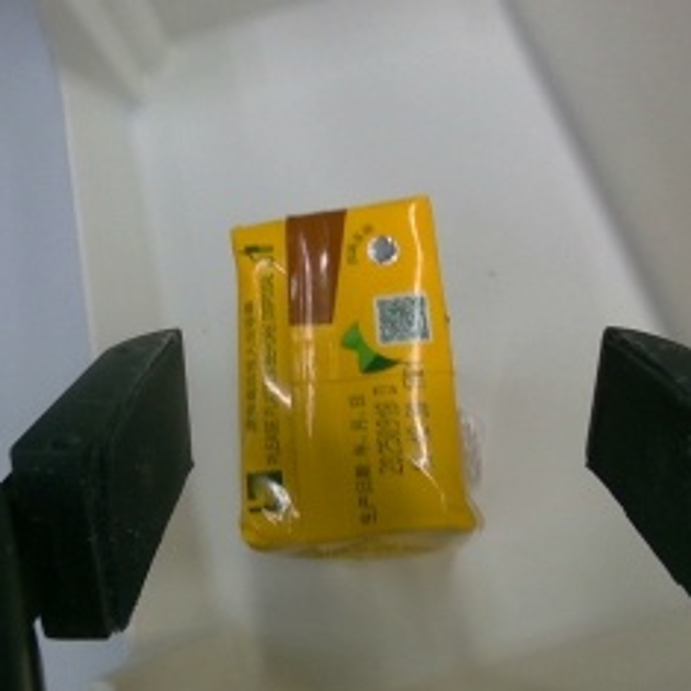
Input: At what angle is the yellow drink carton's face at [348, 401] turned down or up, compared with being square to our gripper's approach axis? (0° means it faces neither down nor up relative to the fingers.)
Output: 34° up.
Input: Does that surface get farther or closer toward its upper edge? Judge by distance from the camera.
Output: Farther.
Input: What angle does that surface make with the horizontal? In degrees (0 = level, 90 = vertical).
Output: 4°.
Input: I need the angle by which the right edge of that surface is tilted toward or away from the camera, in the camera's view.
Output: 11° toward the camera.
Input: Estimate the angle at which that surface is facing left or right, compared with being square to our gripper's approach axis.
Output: 13° left.
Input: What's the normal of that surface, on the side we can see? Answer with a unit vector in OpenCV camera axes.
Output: x=-0.19, y=-0.29, z=-0.94
